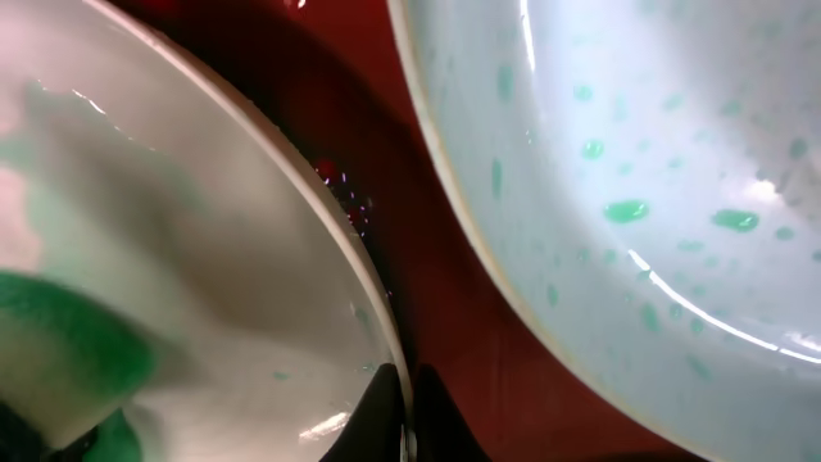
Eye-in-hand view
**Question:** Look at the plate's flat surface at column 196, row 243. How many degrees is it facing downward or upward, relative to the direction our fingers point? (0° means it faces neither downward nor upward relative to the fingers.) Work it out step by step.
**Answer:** Normal (right, down, forward): (-0.17, 0.43, -0.89)
Fingers: (0.00, -0.42, 0.91)
Result: 1 degree down

